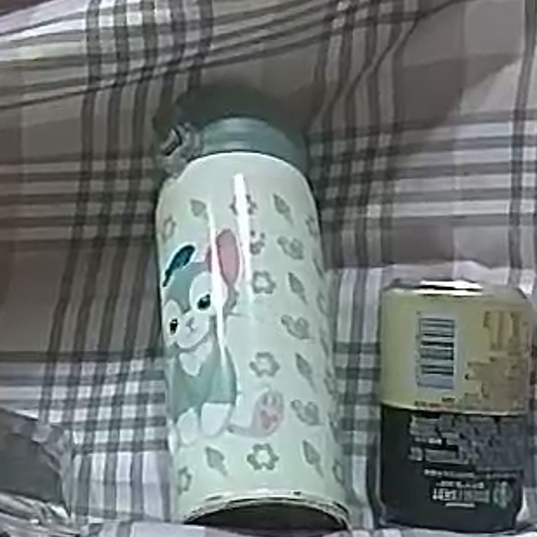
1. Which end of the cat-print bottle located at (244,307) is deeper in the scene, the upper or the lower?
upper
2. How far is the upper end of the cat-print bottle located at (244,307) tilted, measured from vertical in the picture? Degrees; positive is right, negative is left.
-5
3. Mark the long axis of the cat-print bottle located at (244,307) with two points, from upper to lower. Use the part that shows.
(225,87) and (261,529)
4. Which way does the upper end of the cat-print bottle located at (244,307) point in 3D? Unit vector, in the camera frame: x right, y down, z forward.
[-0.07, -0.84, 0.54]
